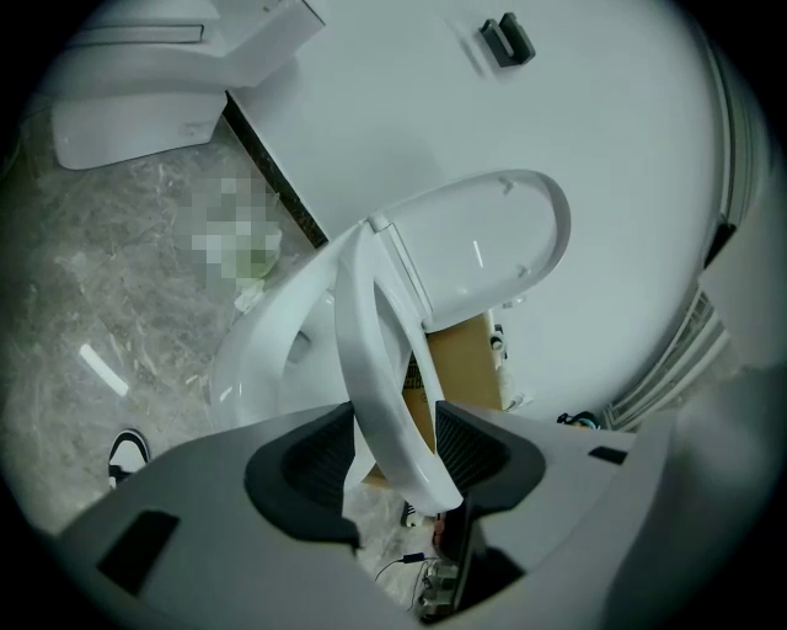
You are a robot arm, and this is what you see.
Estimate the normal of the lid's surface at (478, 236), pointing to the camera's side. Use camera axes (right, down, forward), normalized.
[-0.04, 0.58, -0.81]
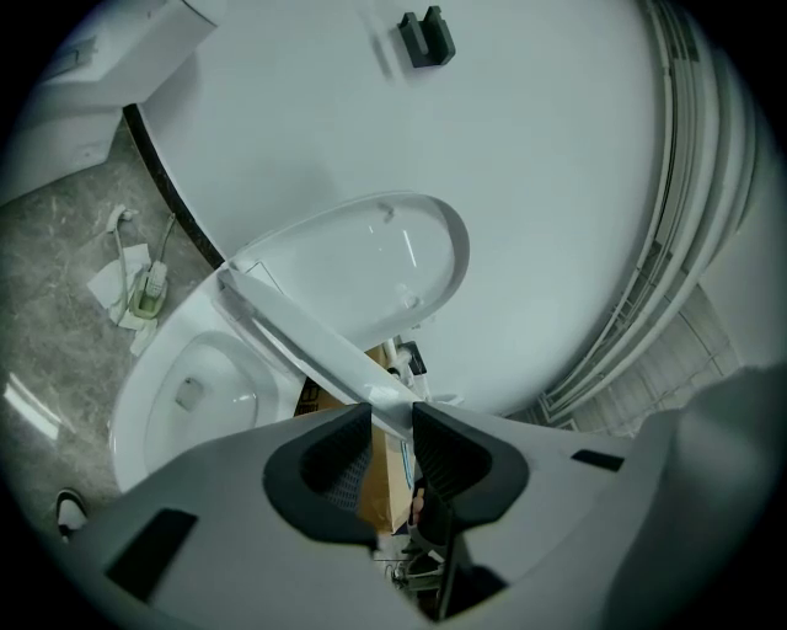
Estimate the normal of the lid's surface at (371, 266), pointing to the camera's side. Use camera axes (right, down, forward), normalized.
[0.24, 0.58, -0.78]
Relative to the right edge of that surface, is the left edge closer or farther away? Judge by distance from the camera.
Closer
